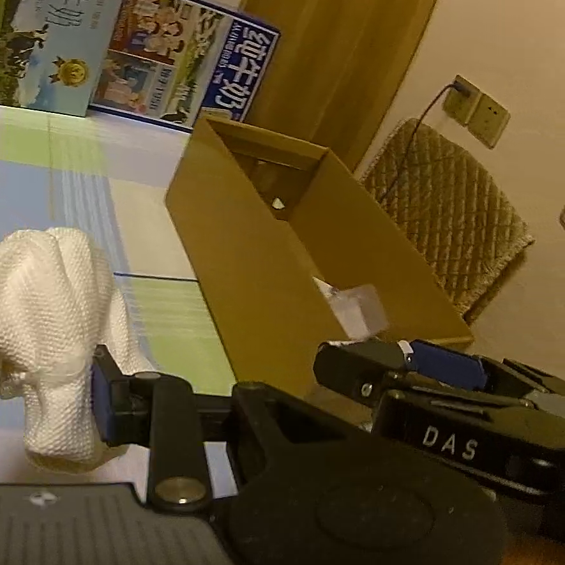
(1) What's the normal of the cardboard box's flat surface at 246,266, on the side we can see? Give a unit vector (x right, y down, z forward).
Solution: [-0.77, -0.04, -0.63]
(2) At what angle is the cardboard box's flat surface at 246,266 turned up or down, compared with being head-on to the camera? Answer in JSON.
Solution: {"direction": "up", "degrees": 6}
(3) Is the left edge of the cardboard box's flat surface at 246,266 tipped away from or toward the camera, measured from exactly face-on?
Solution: away
